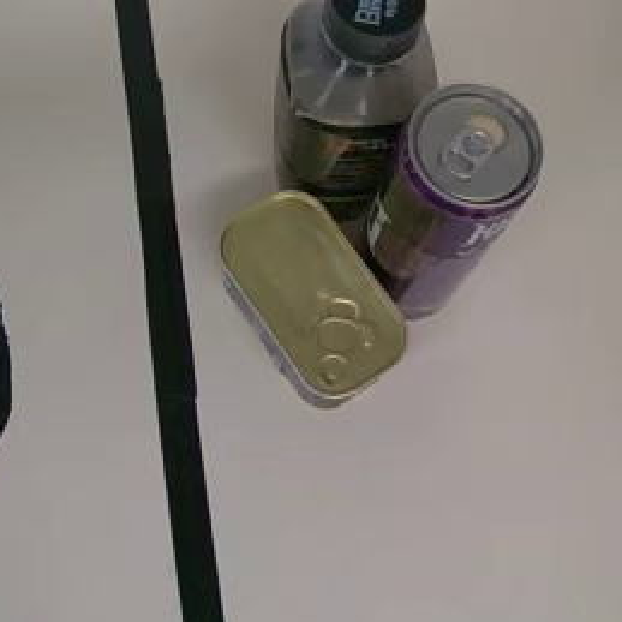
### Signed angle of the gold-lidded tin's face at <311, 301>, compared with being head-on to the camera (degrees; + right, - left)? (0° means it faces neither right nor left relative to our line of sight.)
3

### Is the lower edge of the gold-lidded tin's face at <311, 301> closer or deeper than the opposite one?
closer

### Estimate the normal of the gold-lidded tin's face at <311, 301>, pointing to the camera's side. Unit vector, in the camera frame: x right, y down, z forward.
x=0.05, y=-0.23, z=-0.97

